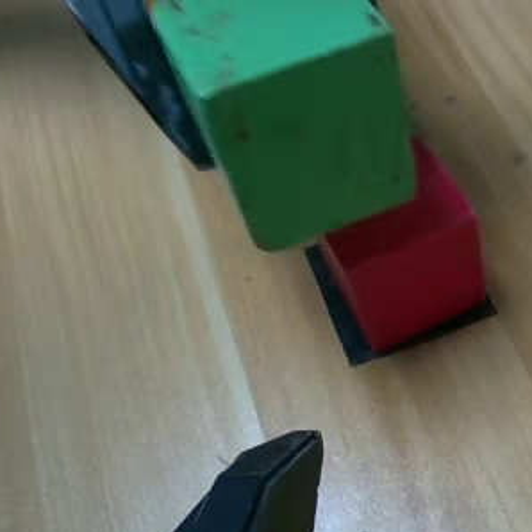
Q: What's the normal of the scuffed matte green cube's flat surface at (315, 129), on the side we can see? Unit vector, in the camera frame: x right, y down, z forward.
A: (0.26, 0.62, -0.74)
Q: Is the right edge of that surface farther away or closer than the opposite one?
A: farther away
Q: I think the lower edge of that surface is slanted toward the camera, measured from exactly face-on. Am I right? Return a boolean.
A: false
